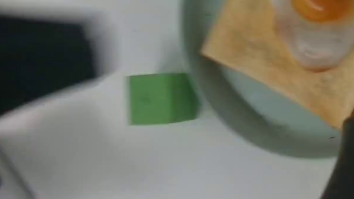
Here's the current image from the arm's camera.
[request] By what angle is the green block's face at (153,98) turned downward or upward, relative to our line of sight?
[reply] down by 5 deg
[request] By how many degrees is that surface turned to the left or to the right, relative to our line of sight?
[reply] left by 32 deg
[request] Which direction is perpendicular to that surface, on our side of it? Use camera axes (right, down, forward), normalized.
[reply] [-0.49, 0.08, -0.87]
